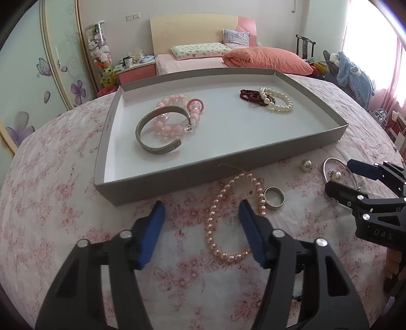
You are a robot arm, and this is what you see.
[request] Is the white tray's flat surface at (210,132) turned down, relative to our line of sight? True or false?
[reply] False
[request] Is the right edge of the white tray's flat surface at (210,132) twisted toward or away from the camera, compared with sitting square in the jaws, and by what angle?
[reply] Toward by 1°
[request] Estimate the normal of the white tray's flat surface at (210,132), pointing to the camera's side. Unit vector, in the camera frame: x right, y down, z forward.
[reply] (0.00, -0.60, -0.80)
